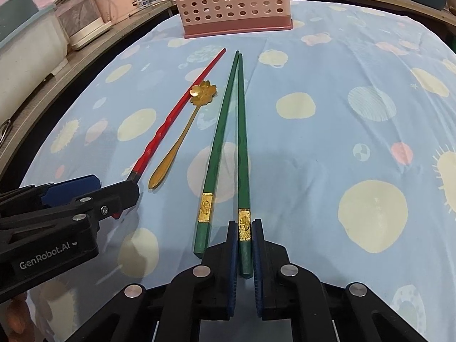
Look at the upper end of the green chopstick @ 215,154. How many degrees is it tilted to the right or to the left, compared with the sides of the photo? Right by 11 degrees.
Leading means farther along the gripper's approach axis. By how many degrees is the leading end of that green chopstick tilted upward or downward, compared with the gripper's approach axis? Up by 41 degrees.
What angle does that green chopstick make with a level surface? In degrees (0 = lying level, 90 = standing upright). 1 degree.
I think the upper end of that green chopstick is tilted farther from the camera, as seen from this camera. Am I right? Yep.
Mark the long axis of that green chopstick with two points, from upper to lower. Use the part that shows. 238,51 and 198,258
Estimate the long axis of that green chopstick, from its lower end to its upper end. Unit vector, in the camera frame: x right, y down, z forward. (0.11, -0.82, 0.56)
